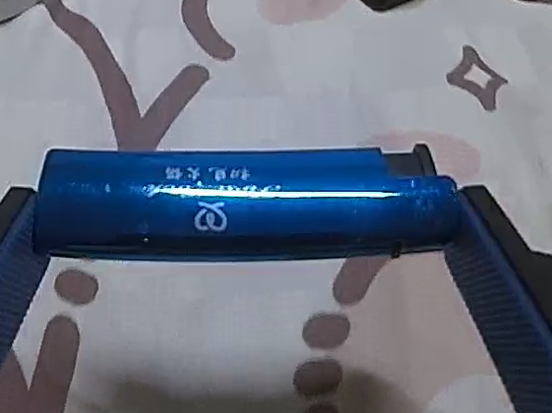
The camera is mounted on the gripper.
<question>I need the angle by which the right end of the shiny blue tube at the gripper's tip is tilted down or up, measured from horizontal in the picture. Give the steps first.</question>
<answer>Ends: right (460, 204); left (34, 201)
Result: 0°</answer>
